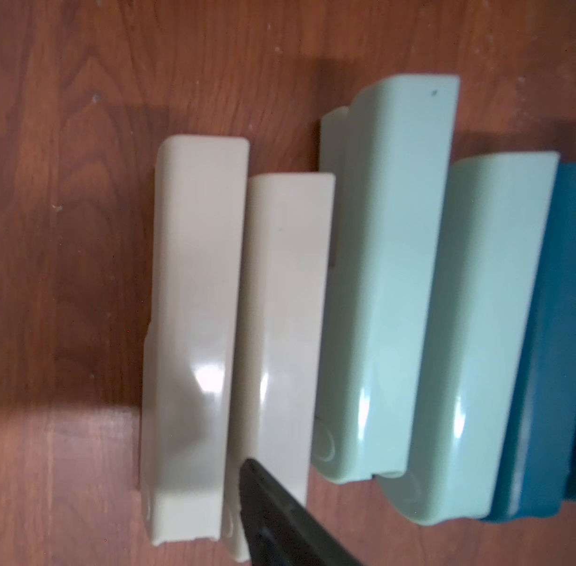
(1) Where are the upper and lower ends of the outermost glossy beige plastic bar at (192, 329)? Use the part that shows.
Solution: (205, 134) and (176, 550)
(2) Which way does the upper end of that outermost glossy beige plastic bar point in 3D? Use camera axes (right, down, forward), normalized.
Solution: [0.08, -1.00, -0.04]
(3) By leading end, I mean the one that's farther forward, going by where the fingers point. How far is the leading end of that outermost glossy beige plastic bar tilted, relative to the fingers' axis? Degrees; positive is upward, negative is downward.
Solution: 68
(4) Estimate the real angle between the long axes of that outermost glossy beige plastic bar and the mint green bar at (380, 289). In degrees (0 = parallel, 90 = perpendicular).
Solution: 4 degrees
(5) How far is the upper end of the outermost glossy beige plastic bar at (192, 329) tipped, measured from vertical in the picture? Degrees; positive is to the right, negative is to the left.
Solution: 4
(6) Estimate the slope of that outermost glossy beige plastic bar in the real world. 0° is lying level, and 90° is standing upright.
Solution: 2 degrees
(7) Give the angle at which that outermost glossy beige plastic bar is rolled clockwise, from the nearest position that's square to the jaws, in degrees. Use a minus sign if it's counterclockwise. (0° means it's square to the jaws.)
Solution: 4
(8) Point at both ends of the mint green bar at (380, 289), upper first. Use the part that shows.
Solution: (405, 73) and (357, 491)
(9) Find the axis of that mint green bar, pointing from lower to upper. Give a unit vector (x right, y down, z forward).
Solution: [0.07, -0.99, -0.11]
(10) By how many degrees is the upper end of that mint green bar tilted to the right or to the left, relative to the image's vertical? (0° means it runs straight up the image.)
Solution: 7 degrees right
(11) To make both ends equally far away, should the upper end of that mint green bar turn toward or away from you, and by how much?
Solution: Turn it 8 degrees away from me
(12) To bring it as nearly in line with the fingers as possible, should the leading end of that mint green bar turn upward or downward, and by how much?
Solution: Turn it 71 degrees down
